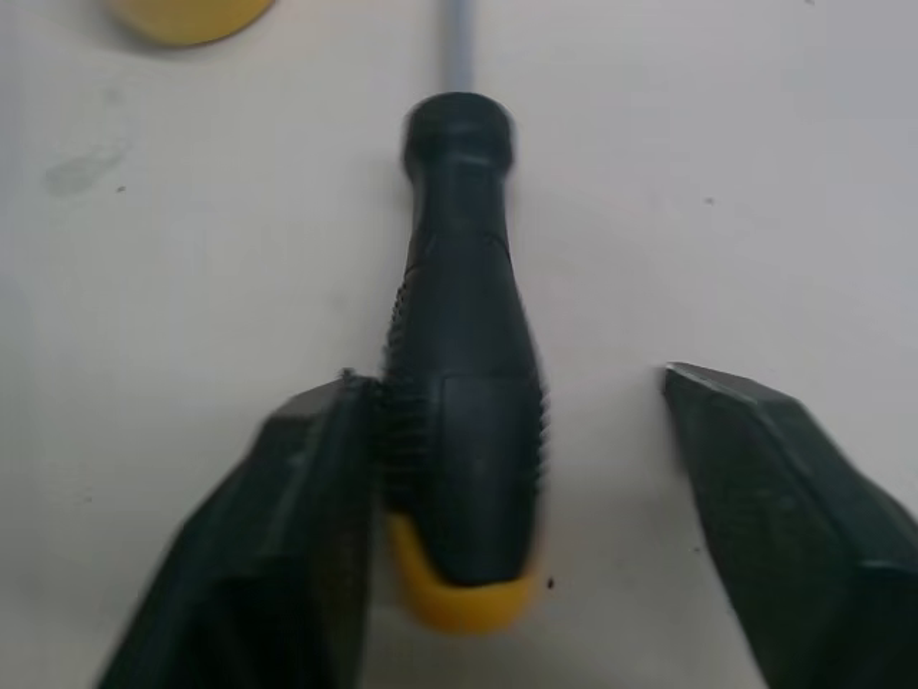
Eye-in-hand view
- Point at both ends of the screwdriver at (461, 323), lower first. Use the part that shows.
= (467, 633) and (456, 0)
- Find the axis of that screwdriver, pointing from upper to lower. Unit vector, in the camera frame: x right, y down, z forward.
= (0.01, 0.90, -0.43)
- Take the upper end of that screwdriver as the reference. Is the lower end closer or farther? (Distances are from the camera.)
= Closer
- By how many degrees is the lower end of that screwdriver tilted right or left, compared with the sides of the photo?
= Right by 1 deg
